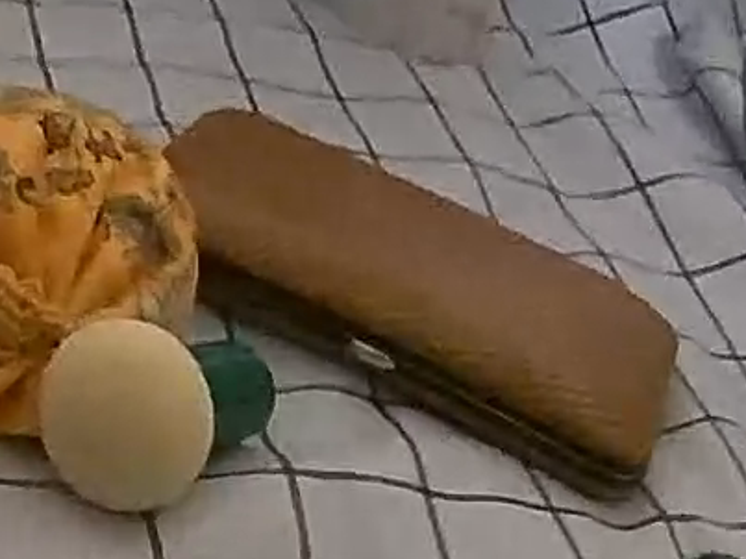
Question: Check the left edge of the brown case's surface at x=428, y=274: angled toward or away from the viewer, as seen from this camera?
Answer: toward

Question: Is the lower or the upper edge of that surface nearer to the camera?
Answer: lower

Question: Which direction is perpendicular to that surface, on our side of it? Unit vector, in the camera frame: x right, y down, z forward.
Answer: [0.28, -0.79, -0.54]

